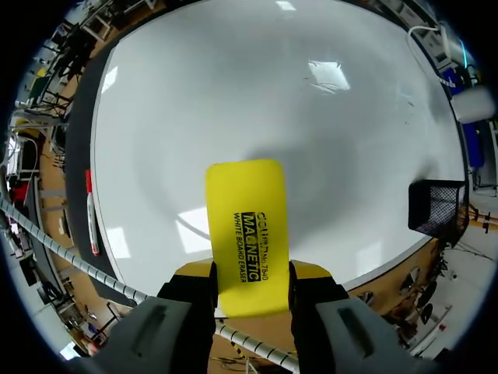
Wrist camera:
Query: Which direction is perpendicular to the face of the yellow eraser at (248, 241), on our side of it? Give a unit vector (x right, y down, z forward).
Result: [-0.01, -0.11, -0.99]
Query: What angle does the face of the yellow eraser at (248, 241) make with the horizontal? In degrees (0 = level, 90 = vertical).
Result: 8°
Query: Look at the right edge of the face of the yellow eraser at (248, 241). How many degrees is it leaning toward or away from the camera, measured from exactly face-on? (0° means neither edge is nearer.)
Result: 1° toward
